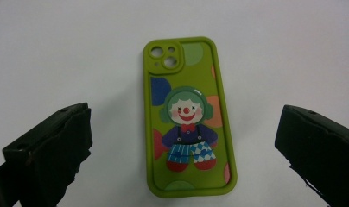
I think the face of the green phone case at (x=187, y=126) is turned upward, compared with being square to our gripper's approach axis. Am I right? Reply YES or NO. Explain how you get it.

Normal (right, down, forward): x=0.01, y=-0.29, z=-0.96
Fingers: x=-0.04, y=-0.30, z=0.95
Result: YES

